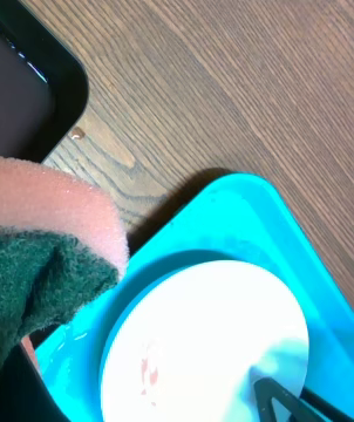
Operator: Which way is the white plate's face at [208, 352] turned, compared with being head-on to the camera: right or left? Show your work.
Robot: Normal (right, down, forward): [0.59, 0.15, -0.79]
Result: right
